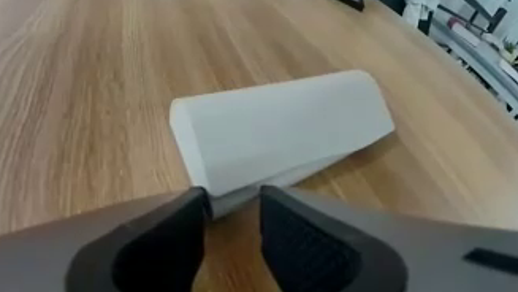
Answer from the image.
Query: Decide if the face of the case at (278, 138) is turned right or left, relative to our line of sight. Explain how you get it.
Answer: Normal (right, down, forward): [0.43, -0.25, -0.87]
Result: Right
